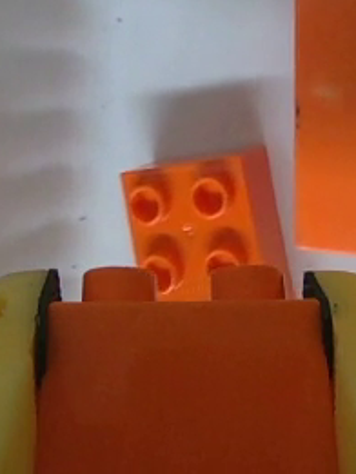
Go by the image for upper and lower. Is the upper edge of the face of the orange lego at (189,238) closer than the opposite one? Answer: Yes
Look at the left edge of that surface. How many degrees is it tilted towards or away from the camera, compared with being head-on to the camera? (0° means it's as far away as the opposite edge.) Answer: Away by 23 degrees
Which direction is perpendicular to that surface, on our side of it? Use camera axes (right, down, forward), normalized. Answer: x=-0.39, y=0.23, z=-0.89
